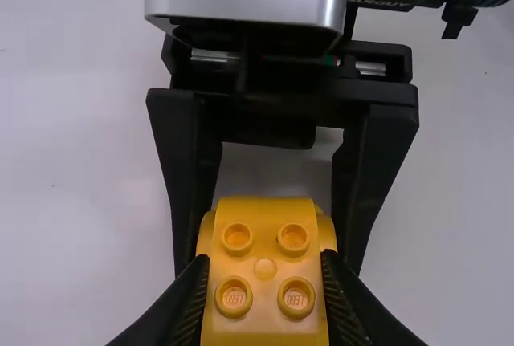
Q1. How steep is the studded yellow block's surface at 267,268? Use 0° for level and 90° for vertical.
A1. 0 deg.

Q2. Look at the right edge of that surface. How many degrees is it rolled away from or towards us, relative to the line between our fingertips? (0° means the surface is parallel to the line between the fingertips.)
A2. 1 deg away from us.

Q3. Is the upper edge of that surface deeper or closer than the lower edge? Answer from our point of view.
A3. Deeper.

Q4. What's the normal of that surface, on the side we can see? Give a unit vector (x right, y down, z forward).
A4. [-0.01, -0.56, -0.83]

